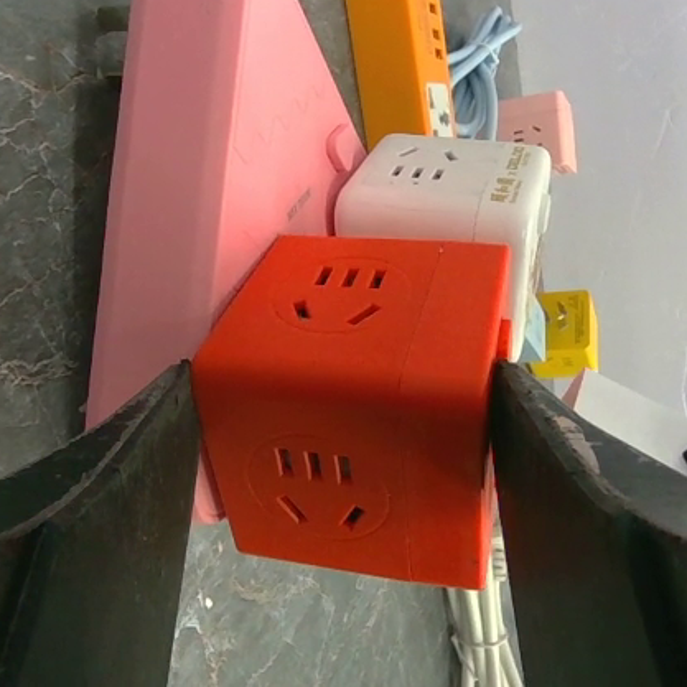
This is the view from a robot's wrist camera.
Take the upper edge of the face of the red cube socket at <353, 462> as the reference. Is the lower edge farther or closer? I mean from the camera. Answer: Farther.
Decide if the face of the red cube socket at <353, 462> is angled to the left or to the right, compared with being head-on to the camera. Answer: Left.
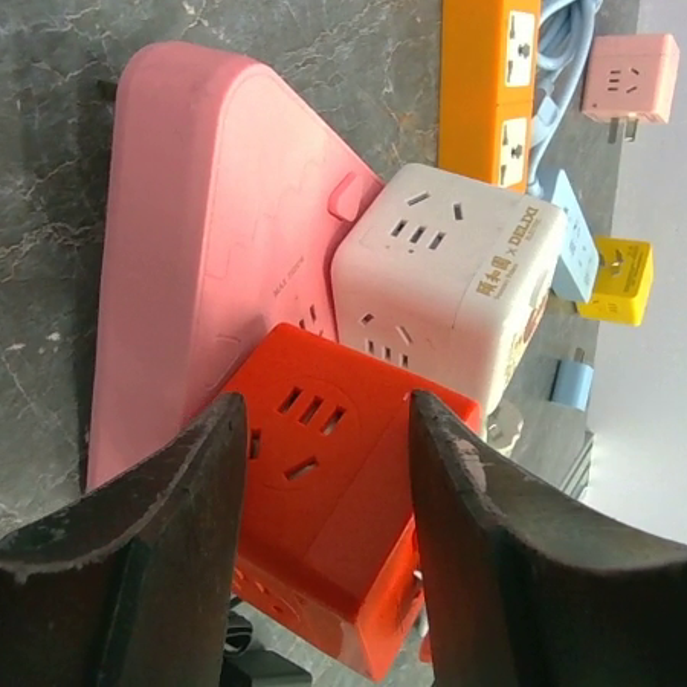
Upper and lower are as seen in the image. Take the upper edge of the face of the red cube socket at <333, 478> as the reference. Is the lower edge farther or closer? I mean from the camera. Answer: Closer.
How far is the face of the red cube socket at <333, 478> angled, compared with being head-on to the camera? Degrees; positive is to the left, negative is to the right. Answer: 7
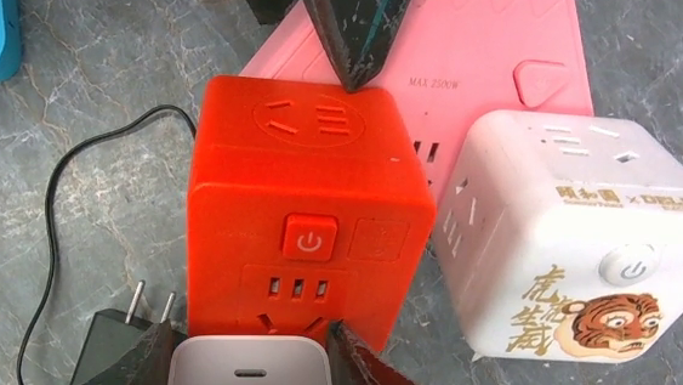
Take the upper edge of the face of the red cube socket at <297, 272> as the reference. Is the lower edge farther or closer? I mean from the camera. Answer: Farther.
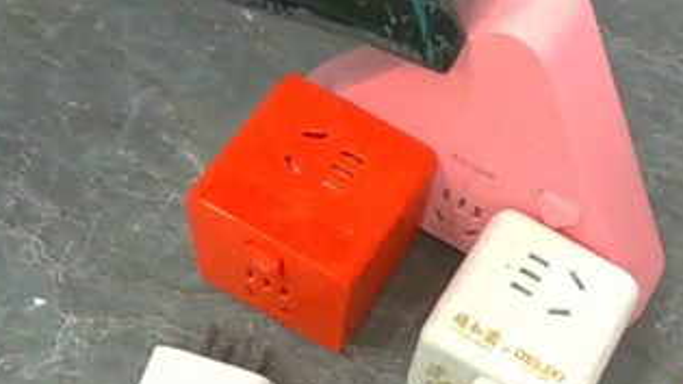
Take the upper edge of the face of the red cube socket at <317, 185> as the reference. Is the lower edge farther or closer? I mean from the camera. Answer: Closer.
